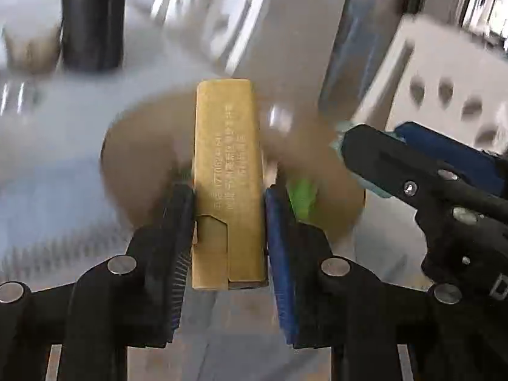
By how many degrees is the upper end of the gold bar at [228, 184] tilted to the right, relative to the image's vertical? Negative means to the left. -2
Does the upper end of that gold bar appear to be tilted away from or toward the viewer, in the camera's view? away
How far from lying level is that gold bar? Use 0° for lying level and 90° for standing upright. 21°
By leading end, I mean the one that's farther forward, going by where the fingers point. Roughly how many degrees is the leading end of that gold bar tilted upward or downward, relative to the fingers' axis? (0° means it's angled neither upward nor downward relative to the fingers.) 37° up
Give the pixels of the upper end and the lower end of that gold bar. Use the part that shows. [225, 79] and [231, 288]
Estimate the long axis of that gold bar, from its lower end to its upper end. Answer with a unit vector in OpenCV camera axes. [-0.06, -0.92, 0.40]
